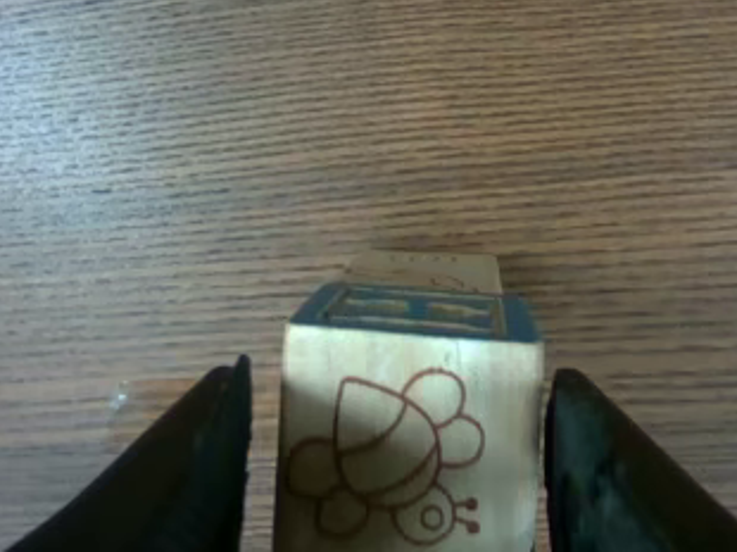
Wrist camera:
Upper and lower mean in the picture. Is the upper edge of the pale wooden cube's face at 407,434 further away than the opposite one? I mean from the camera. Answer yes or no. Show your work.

Normal (right, down, forward): (-0.09, 0.12, -0.99)
Result: No

